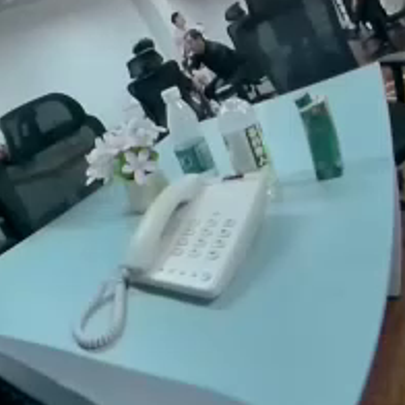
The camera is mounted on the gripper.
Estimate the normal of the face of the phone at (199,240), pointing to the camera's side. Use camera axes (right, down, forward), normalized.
[-0.42, -0.67, -0.61]
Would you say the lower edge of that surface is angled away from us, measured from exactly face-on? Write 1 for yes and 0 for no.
0
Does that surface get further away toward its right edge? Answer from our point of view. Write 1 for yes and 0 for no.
0
